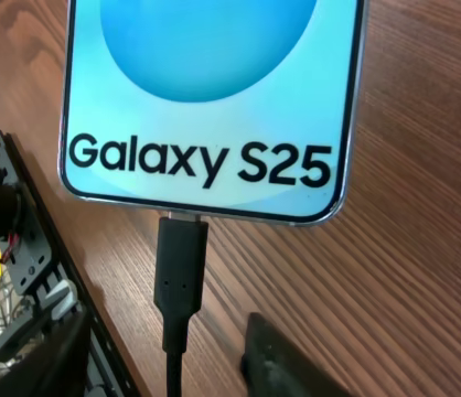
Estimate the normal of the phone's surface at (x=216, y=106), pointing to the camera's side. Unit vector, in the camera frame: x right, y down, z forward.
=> x=-0.12, y=0.03, z=-0.99
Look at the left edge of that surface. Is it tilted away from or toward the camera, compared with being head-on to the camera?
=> away
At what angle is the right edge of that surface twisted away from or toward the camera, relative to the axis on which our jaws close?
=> 17 degrees toward
